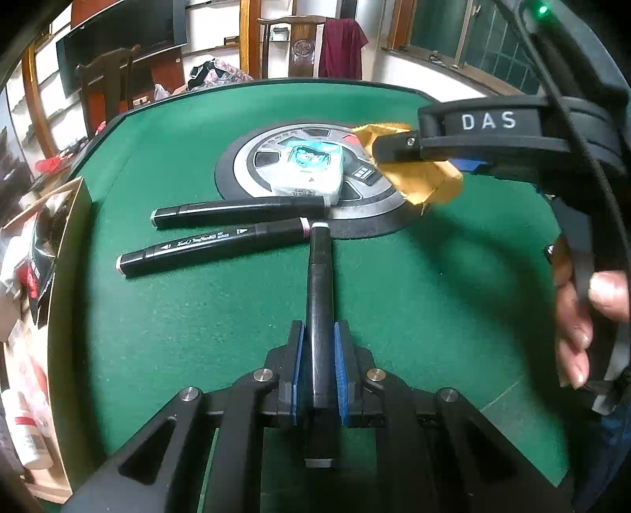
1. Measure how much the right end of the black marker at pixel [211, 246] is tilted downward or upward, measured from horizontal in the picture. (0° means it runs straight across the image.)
12 degrees upward
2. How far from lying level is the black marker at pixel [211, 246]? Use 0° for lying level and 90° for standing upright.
0 degrees
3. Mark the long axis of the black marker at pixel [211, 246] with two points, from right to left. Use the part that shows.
[310, 228] and [116, 269]
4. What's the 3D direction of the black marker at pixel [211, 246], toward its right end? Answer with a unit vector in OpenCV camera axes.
x=0.96, y=-0.18, z=0.22
